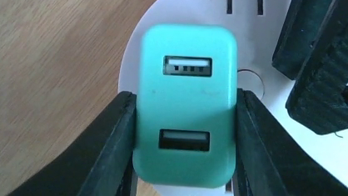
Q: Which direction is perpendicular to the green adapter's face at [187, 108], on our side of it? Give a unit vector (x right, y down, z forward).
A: [-0.06, 0.12, -0.99]
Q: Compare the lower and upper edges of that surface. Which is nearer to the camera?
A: Upper
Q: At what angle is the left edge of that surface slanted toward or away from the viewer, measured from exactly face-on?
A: Away by 1 degree
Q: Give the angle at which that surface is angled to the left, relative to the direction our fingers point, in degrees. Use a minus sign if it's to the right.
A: 1
